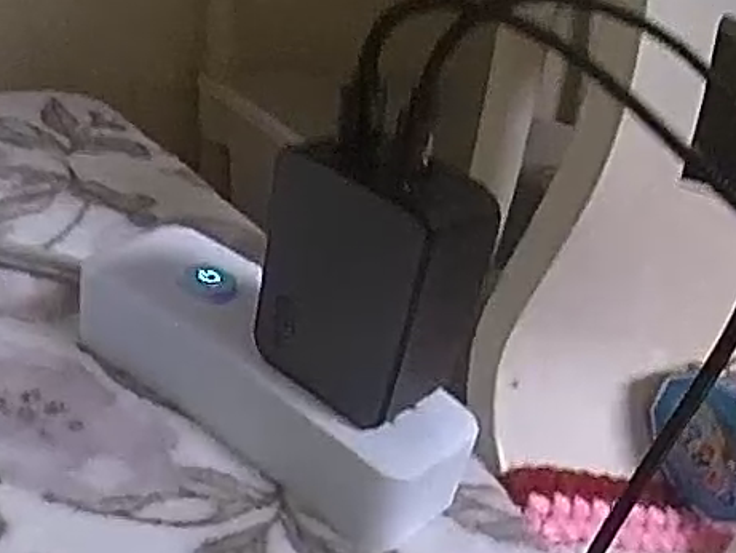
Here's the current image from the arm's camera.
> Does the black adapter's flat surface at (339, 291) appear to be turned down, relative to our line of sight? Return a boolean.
True
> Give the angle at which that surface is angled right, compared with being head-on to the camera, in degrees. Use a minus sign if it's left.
-34
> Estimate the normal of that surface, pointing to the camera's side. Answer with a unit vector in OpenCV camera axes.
(-0.50, 0.32, -0.80)
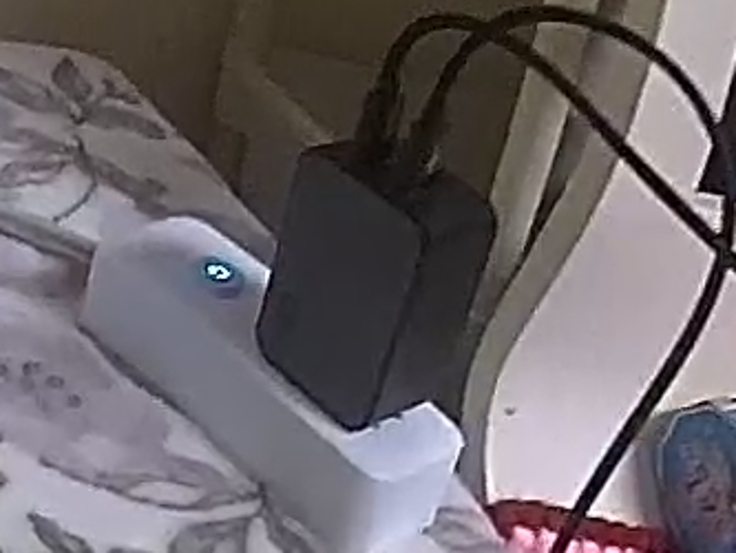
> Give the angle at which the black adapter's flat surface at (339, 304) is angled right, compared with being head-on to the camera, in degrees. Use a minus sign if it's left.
-36
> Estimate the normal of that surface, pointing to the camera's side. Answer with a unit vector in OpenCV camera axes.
(-0.54, 0.24, -0.81)
